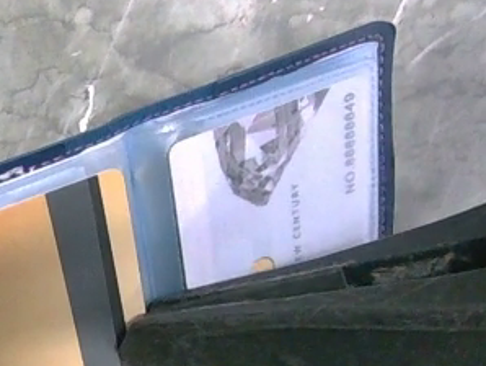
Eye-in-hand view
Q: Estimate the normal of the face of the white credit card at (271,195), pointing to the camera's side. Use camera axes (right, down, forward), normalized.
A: [0.63, 0.08, -0.77]
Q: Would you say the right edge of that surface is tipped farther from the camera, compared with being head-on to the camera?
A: yes
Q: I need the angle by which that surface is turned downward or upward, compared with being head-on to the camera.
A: 7 degrees downward
